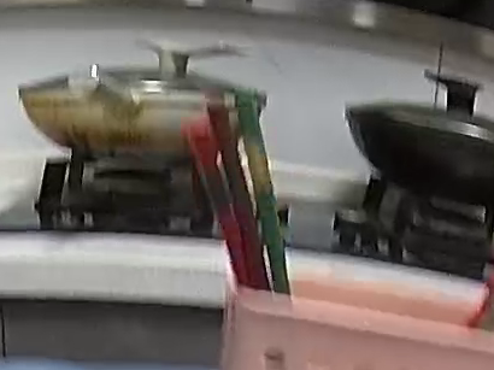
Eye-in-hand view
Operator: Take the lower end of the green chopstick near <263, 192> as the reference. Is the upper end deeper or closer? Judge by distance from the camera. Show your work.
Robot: Ends: upper <242, 90>; lower <282, 295>
Axis, lower to upper (right, down, forward): [-0.17, -0.97, -0.19]
Result: Closer
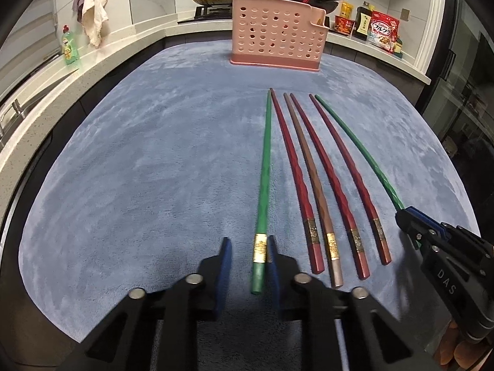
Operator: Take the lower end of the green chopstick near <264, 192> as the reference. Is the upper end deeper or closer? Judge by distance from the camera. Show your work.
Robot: Ends: upper <269, 90>; lower <255, 294>
Axis, lower to upper (right, down, forward): [0.11, -0.81, 0.58]
Result: Deeper
